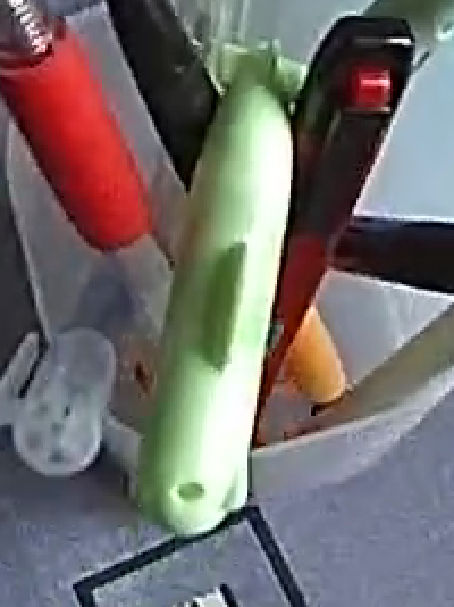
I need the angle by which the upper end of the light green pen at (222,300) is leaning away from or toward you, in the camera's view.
away by 15 deg

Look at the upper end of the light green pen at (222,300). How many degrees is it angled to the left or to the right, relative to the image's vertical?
right by 9 deg

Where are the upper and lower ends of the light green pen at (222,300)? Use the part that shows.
(258,62) and (184,535)

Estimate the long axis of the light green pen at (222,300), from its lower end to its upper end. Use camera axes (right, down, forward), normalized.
x=0.14, y=-0.96, z=0.24

